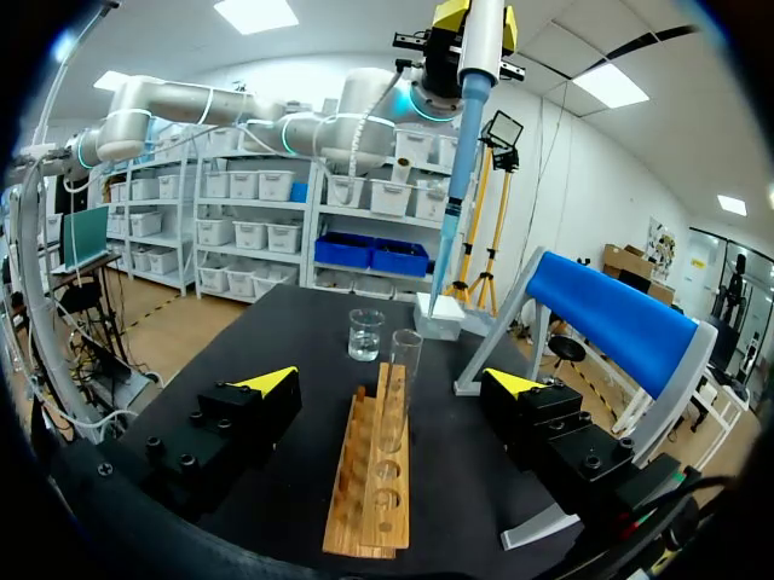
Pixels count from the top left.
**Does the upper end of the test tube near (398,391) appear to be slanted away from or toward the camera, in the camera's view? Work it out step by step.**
Ends: upper (408,329); lower (388,452)
Axis, lower to upper (right, down, forward): (0.09, -0.93, -0.37)
Result: toward the camera

